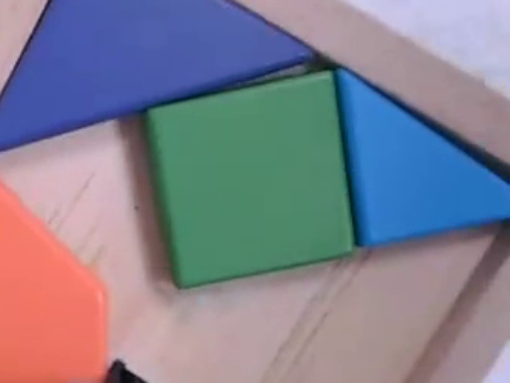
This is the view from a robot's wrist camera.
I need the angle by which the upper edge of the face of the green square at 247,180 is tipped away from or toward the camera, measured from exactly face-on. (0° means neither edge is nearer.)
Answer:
0 degrees
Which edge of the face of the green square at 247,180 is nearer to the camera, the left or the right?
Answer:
Left
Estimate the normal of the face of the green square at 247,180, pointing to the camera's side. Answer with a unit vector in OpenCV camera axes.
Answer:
(0.31, 0.02, -0.95)
